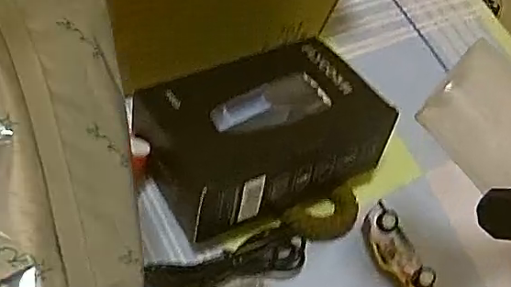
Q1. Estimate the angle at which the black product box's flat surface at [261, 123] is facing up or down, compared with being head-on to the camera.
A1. 44° up.

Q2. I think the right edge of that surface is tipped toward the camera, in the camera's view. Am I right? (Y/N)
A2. N

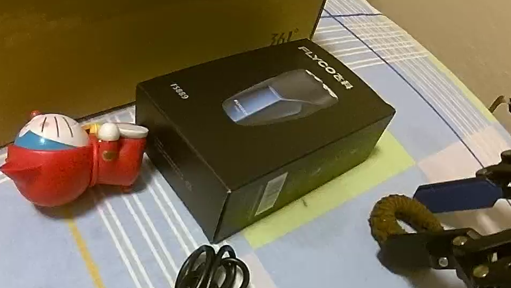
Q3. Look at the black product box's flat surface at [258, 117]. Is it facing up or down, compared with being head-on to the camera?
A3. Up.

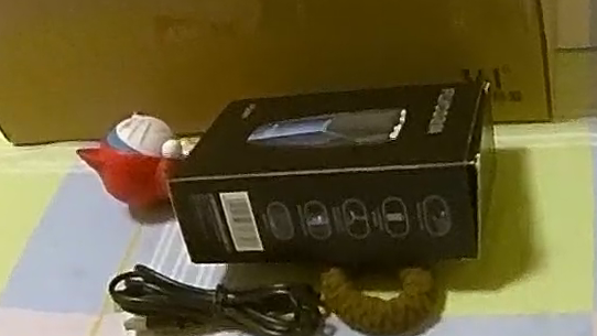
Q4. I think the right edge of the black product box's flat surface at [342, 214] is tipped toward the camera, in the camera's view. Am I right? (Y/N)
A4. Y

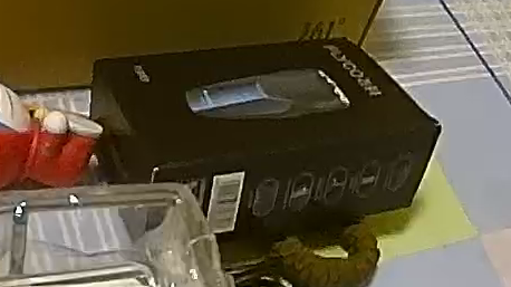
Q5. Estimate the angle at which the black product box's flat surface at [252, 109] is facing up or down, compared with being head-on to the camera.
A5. 55° up.

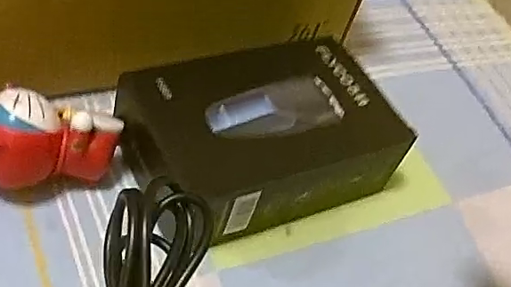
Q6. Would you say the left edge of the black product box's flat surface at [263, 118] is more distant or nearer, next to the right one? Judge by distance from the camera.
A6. Nearer.

